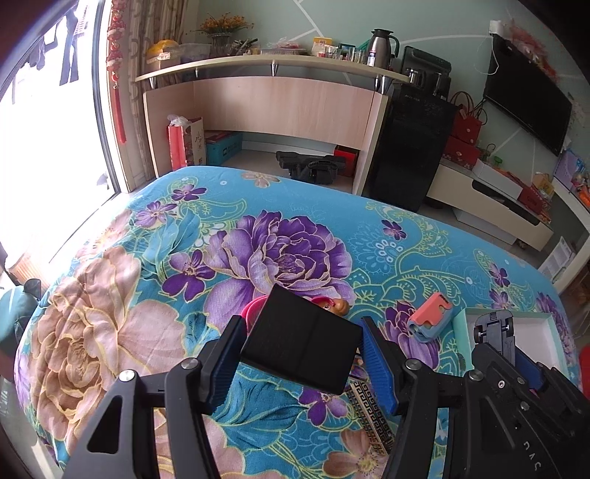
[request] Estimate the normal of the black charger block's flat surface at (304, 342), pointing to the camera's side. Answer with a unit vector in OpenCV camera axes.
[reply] x=0.20, y=-0.56, z=-0.80
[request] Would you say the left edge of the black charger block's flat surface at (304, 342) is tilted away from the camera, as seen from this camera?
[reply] No
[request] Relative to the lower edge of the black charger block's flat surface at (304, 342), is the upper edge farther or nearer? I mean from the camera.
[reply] Farther
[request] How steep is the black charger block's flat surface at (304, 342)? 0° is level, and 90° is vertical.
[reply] 14 deg
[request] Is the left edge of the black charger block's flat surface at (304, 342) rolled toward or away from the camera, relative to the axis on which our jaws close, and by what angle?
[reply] Toward by 12 deg
